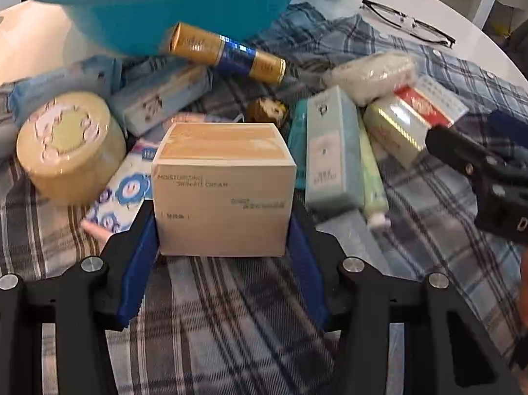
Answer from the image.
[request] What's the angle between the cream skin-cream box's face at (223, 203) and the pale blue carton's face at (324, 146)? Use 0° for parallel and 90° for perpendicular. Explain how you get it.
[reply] Normal (right, down, forward): x=0.14, y=0.40, z=-0.90
Other normal: x=-0.65, y=-0.34, z=-0.68
Result: 67°
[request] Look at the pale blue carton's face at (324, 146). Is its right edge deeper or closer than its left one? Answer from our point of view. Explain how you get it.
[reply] Normal (right, down, forward): x=-0.65, y=-0.34, z=-0.68
Result: Closer
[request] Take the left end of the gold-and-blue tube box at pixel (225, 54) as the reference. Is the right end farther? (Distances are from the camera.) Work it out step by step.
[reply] Ends: right (284, 77); left (166, 34)
Axis, left to right (right, down, forward): x=0.81, y=0.12, z=0.57
Result: Yes
